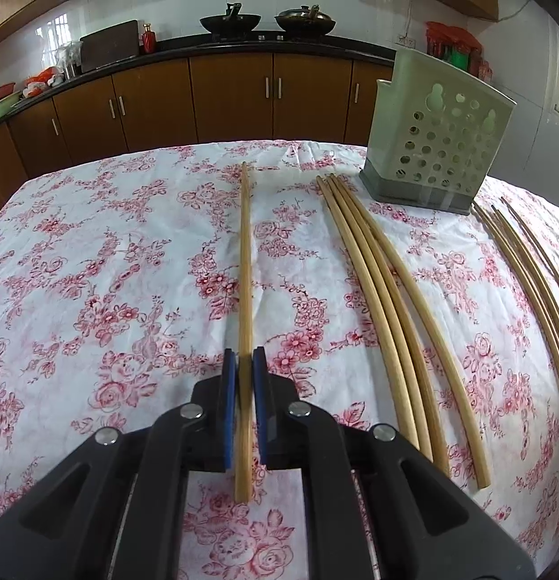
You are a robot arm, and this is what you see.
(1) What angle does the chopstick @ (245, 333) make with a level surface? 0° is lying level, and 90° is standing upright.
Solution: 1°
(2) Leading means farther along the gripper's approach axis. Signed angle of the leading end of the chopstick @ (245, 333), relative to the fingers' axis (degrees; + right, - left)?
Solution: 1
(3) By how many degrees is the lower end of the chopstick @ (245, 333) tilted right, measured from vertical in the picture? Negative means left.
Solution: 0
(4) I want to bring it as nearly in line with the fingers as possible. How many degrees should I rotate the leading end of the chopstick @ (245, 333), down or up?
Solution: Turn it down by 35°
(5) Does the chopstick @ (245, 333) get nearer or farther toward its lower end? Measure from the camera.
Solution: Nearer
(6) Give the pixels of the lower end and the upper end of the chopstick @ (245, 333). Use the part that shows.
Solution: (243, 502) and (245, 162)
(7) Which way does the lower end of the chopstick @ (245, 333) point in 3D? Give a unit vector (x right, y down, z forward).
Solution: x=0.08, y=0.77, z=-0.63
